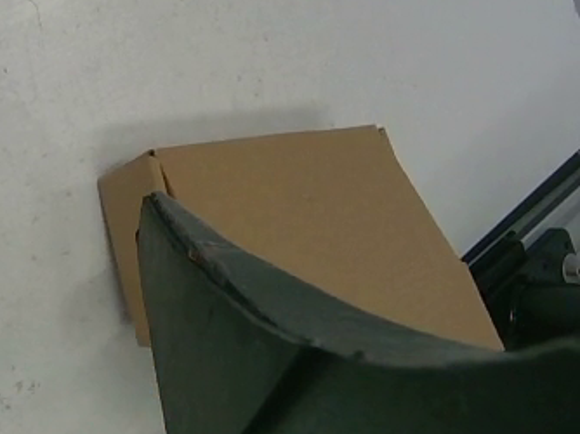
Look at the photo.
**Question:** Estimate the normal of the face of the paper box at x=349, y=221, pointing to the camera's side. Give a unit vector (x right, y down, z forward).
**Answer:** (0.60, -0.38, -0.70)

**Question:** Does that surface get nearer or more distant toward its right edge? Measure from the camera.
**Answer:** more distant

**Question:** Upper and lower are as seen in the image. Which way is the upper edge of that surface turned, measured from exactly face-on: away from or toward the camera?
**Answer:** away

